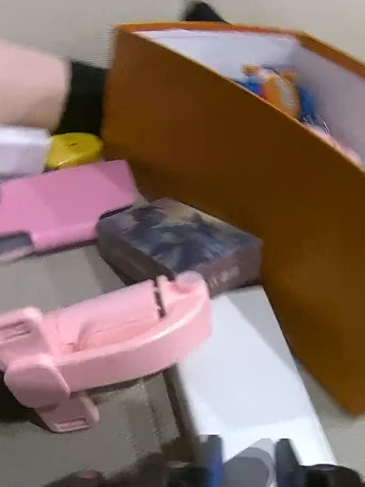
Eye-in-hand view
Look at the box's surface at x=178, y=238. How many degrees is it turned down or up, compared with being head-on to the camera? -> up by 63 deg
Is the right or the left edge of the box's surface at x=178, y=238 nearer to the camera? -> right
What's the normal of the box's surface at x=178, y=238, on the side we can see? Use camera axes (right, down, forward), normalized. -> (-0.07, -0.89, -0.46)
